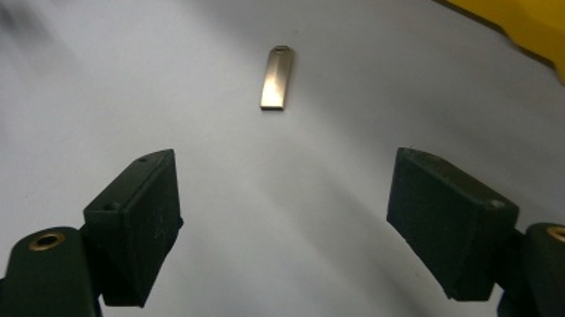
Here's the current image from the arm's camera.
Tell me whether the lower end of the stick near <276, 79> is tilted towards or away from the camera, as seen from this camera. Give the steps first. Ends: lower <269, 111>; upper <284, 45>
Axis, upper to lower (right, down, forward): x=-0.17, y=0.90, z=-0.40
Result: Towards
